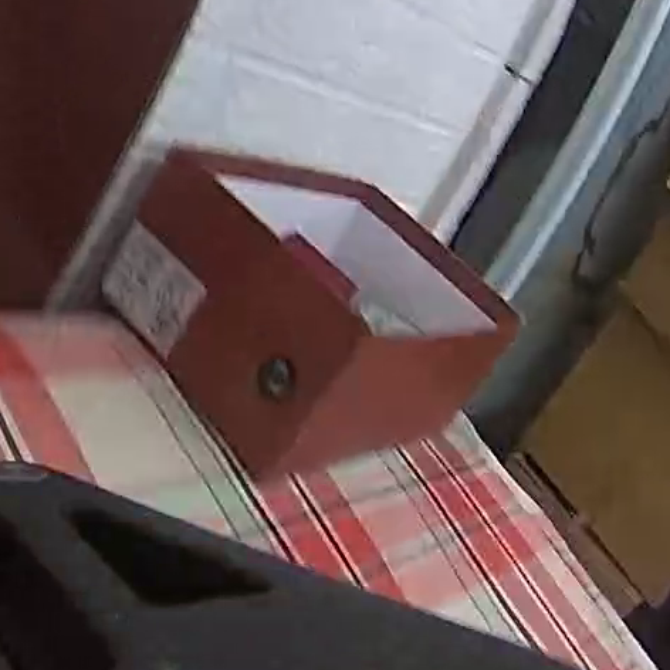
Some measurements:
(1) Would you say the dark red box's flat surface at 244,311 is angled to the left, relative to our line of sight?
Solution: Yes.
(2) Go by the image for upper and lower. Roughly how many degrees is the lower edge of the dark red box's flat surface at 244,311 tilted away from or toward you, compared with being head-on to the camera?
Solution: 0 degrees.
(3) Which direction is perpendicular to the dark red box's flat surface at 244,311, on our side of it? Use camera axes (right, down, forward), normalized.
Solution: [-0.47, 0.02, -0.88]
